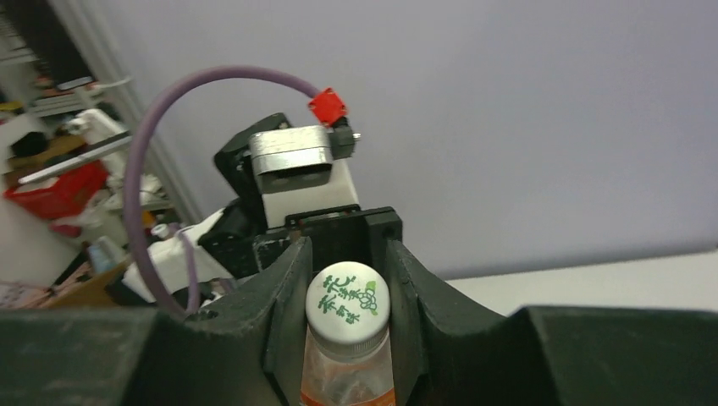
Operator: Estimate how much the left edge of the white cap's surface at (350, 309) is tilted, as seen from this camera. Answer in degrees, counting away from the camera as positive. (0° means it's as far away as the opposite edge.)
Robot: 2
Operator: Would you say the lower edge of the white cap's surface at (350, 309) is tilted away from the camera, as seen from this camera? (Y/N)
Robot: N
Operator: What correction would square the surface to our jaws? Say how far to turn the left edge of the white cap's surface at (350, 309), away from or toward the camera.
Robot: Turn it 1 degree toward the camera.
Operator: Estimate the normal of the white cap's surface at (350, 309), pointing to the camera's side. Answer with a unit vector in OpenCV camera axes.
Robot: (-0.02, -0.56, -0.83)
